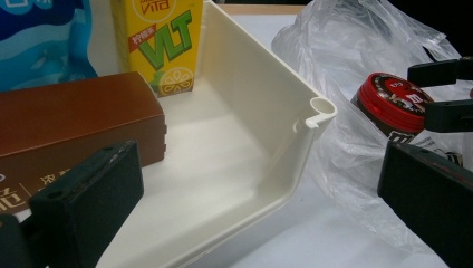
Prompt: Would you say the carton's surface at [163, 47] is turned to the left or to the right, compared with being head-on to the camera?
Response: Right

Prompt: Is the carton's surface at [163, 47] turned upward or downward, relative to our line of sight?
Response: Down

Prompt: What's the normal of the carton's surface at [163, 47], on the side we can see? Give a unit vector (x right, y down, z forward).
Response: [0.54, 0.66, -0.52]

